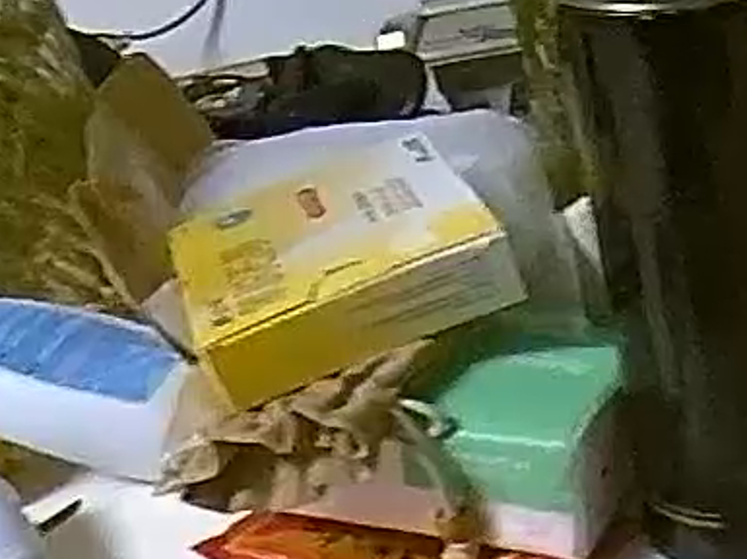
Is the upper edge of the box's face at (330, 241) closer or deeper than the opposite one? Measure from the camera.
deeper

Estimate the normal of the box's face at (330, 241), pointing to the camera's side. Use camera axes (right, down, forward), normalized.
[-0.32, -0.83, -0.45]

